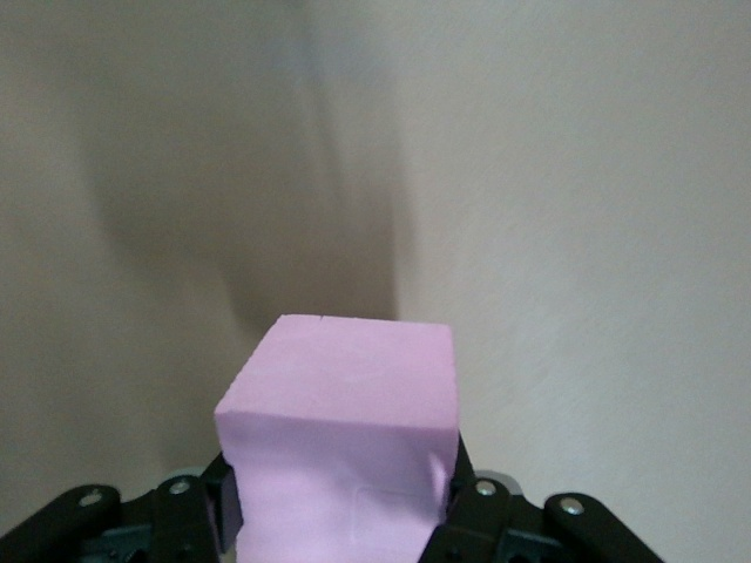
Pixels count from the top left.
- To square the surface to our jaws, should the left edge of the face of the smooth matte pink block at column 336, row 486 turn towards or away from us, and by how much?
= turn it 6 degrees towards us
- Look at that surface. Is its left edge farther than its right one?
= yes
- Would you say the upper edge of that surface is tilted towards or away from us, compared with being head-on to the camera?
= towards us
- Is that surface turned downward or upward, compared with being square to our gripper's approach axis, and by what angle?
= 15 degrees downward
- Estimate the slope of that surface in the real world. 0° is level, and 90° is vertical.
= 6 degrees
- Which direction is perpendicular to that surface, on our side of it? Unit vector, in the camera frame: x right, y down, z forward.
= x=-0.11, y=0.33, z=-0.94
